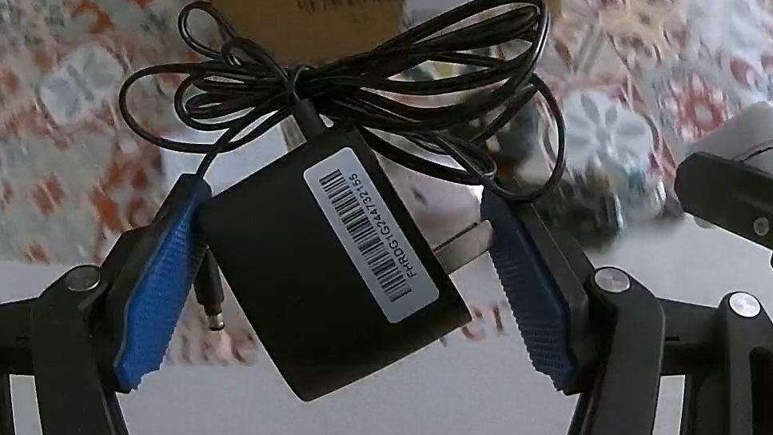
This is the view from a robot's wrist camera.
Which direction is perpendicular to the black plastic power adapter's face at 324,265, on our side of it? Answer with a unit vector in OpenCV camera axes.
[0.01, -0.04, -1.00]
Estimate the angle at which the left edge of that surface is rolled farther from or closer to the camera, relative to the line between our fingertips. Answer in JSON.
{"direction": "farther", "degrees": 5}
